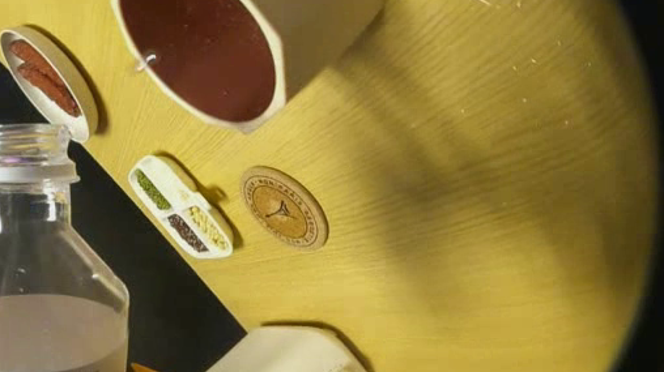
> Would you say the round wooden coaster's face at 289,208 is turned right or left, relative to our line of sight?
Left
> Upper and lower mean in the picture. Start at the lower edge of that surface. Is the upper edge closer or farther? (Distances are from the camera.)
Closer
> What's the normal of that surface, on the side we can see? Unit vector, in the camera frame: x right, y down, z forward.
[-0.52, 0.57, -0.63]
